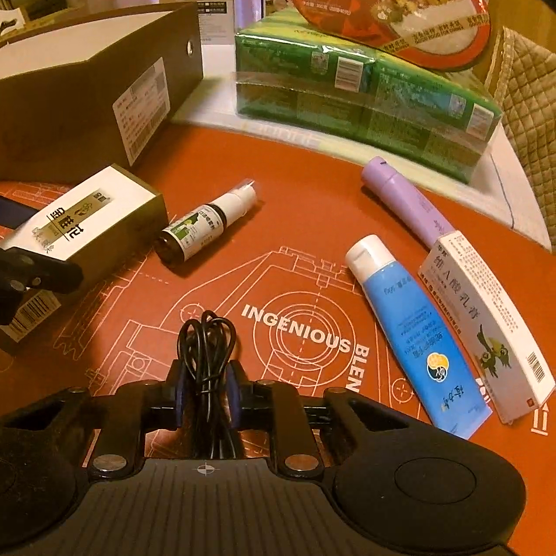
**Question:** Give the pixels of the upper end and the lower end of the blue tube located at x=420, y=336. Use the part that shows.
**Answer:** x=357, y=241 and x=469, y=437

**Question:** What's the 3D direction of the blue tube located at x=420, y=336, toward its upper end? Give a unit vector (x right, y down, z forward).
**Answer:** (-0.54, -0.81, 0.25)

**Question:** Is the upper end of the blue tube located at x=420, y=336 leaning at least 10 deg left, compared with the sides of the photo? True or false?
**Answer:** True

